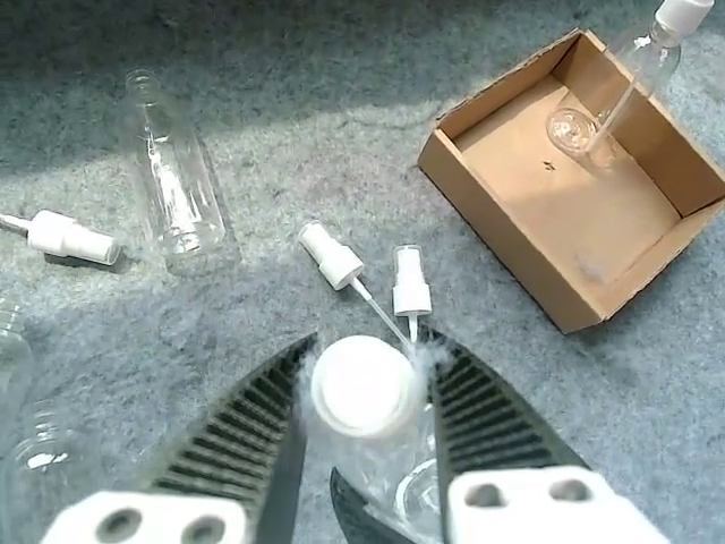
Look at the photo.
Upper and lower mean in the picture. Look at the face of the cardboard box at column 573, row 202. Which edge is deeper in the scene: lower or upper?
upper
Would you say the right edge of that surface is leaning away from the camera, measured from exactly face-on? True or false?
true
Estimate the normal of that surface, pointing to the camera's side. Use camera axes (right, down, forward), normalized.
x=0.18, y=-0.29, z=-0.94
